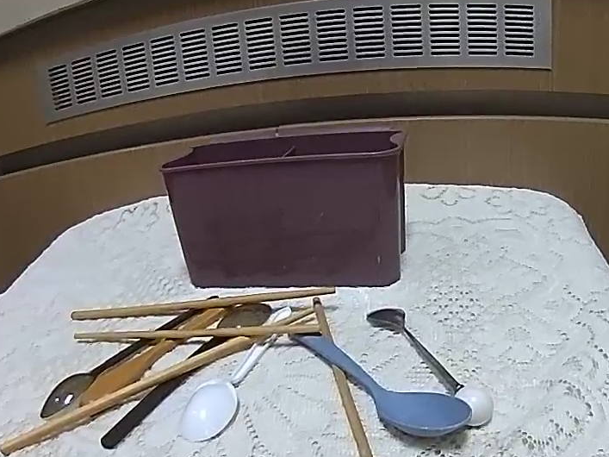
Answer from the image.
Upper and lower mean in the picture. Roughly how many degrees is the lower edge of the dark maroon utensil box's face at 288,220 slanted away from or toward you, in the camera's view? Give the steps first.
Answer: Normal (right, down, forward): (-0.23, 0.38, -0.89)
Result: away by 23 degrees
